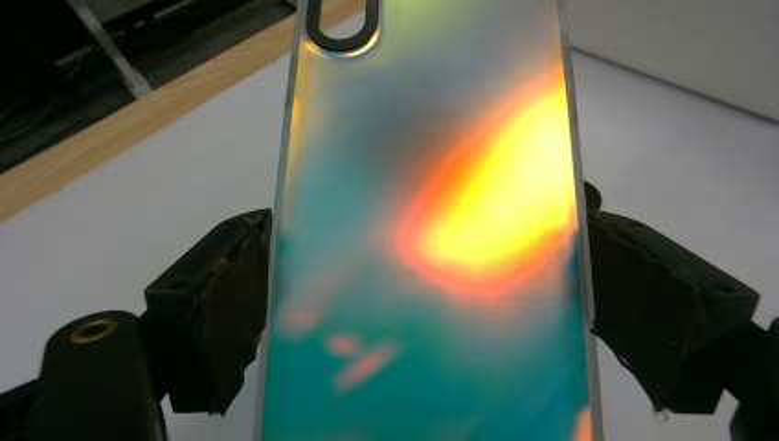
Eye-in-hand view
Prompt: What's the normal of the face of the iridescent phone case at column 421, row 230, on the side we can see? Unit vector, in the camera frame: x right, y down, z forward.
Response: [0.00, -0.22, -0.98]

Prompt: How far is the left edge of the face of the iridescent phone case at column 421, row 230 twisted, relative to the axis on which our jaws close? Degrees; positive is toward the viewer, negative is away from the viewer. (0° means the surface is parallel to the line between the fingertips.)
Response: 0

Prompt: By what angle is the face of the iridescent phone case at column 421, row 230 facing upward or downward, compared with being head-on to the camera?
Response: Up by 11°.

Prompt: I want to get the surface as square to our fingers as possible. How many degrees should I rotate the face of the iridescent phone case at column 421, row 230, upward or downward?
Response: Turn it down by 30°.

